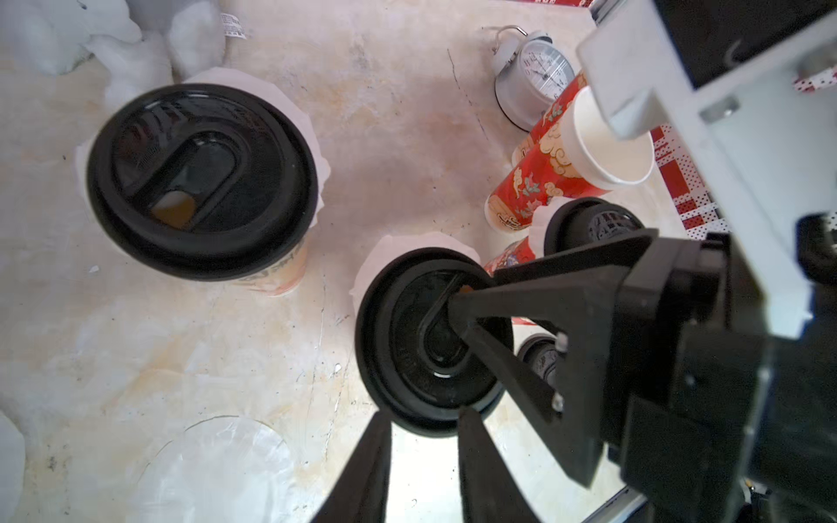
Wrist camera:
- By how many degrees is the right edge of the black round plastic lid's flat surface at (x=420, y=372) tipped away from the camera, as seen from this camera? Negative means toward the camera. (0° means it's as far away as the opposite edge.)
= 17
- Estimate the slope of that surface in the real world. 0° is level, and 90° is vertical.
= 2°.
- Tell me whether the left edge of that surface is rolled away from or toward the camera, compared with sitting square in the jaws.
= Toward.
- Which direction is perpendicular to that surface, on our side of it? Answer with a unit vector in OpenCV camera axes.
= x=0.29, y=-0.27, z=-0.92
